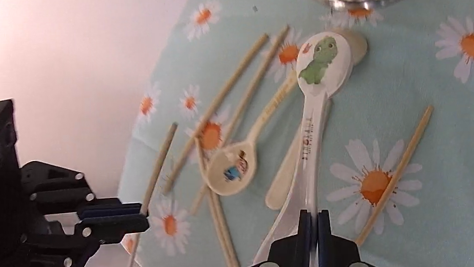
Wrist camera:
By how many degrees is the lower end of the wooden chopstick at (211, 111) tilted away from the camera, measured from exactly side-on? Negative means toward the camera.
14

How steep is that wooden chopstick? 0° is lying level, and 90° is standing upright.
1°

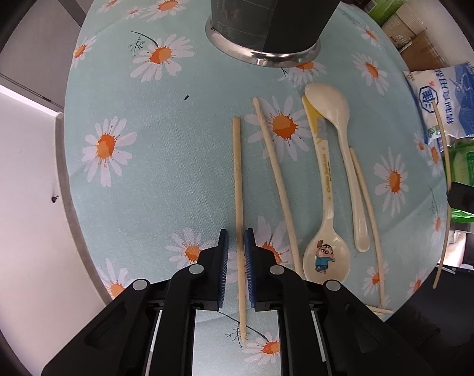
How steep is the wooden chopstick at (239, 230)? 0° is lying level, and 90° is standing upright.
0°

